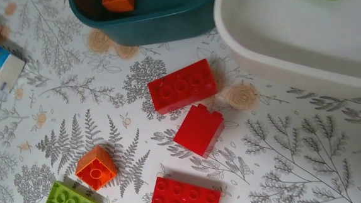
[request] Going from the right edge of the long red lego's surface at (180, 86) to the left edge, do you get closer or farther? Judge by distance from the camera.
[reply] Farther.
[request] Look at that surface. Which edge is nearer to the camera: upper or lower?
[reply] Lower.
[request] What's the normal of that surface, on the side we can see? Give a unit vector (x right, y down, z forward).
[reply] x=-0.23, y=-0.25, z=-0.94
